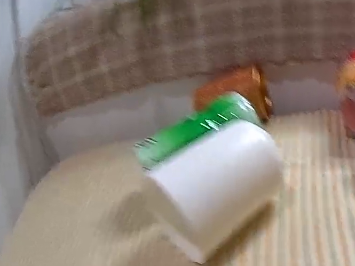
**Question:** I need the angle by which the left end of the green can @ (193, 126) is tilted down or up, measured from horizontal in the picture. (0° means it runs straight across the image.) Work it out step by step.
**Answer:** Ends: left (138, 162); right (250, 95)
Result: down by 31°

